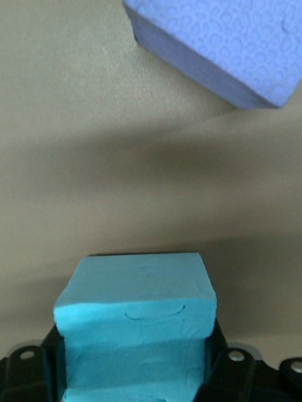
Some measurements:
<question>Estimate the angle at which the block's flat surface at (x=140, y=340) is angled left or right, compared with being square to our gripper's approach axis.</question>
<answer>2 degrees right</answer>
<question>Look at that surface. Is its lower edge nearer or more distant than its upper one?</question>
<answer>more distant</answer>
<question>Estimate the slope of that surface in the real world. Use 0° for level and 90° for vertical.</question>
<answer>8 degrees</answer>
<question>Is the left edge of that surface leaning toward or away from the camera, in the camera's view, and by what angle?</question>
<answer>1 degree away</answer>
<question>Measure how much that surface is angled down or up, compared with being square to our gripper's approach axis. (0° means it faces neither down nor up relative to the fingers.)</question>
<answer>1 degree down</answer>
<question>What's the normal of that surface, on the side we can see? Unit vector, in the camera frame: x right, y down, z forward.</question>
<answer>(0.01, 0.12, -0.99)</answer>
